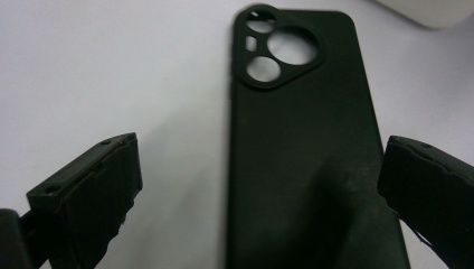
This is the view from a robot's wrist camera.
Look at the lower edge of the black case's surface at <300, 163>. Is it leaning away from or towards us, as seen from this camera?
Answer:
towards us
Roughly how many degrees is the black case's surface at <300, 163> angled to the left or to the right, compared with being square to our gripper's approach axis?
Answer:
to the right by 3°
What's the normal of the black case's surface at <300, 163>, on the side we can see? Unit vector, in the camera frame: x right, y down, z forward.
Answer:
[0.04, -0.35, -0.94]
